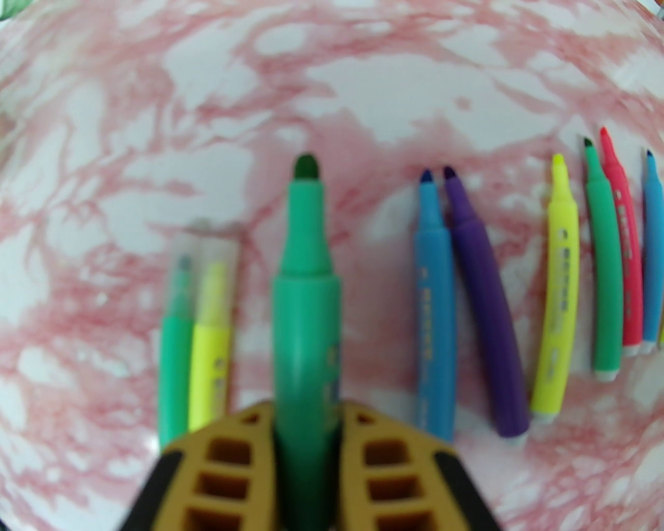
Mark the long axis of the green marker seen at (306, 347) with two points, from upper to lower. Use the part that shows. (307, 154) and (306, 530)
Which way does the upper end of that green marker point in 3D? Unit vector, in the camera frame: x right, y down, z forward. [0.00, -0.99, 0.11]
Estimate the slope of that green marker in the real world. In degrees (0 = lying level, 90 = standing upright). 1 degree
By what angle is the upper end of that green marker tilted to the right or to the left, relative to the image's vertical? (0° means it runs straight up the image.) 0 degrees
